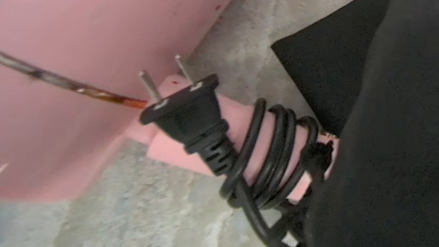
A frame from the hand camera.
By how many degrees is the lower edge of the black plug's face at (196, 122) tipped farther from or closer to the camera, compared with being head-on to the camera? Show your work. Normal (right, down, forward): x=0.05, y=0.39, z=-0.92
Result: 23° farther
